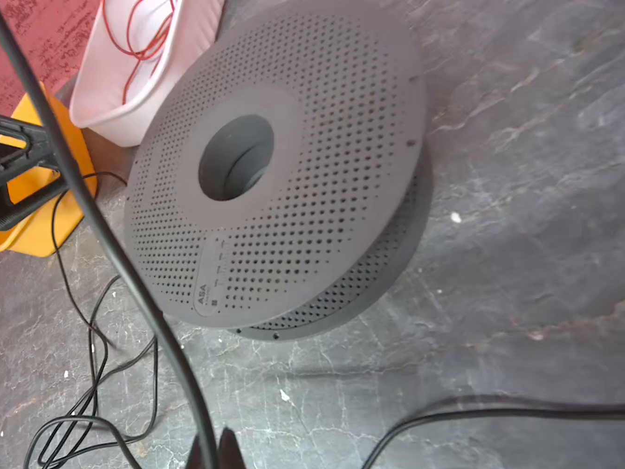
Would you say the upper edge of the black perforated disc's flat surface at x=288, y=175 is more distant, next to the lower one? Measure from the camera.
Yes
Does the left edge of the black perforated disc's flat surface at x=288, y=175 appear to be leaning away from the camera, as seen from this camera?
Yes
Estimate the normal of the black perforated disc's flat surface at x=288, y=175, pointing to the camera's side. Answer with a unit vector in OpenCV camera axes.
x=-0.33, y=-0.35, z=-0.88
